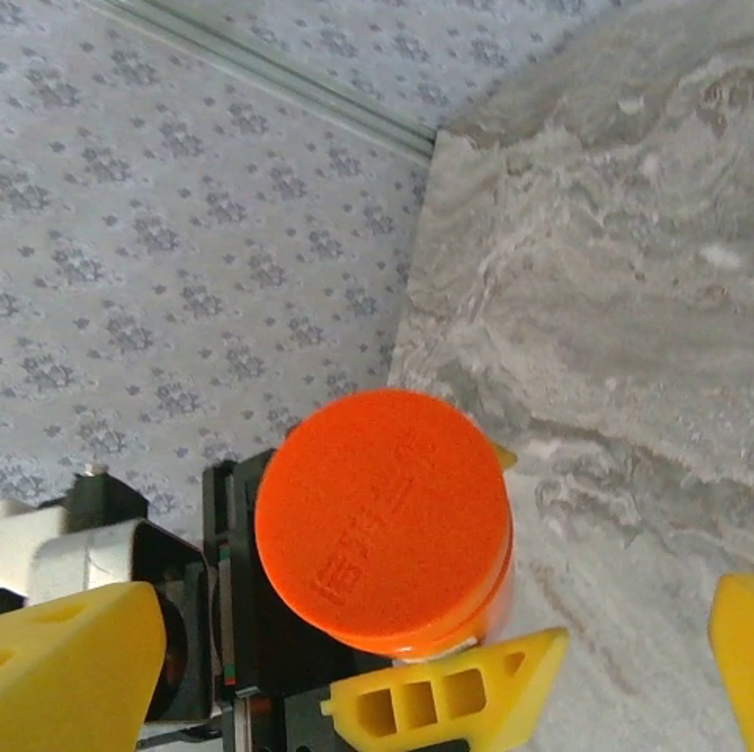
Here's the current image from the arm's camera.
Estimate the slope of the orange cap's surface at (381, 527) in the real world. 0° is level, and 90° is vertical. 54°
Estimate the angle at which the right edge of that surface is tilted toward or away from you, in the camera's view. toward by 7°
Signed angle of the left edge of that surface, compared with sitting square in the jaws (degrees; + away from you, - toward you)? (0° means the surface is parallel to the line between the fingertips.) 2
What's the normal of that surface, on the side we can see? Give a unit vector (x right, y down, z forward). x=-0.12, y=-0.30, z=-0.95
